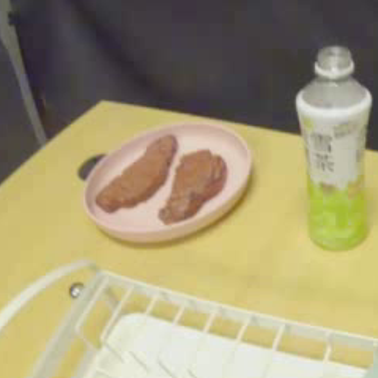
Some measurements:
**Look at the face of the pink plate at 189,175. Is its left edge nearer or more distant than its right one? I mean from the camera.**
More distant.

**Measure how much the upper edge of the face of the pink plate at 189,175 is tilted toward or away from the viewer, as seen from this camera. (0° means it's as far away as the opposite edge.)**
53 deg away from the viewer.

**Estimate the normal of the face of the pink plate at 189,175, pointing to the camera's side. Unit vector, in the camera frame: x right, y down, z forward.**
(-0.20, -0.76, -0.61)

